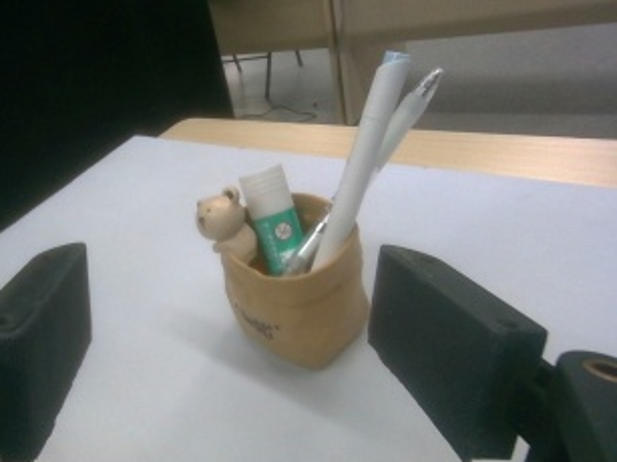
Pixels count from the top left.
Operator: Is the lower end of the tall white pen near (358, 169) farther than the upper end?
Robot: yep
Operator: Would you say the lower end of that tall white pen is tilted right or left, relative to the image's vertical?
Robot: left
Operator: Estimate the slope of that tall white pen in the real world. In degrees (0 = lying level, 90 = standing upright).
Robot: 59°
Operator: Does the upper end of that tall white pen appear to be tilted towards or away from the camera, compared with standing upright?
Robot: away from the camera
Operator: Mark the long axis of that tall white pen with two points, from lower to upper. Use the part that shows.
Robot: (322, 271) and (400, 53)
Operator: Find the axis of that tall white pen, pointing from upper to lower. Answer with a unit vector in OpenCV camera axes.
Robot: x=-0.29, y=0.90, z=0.34
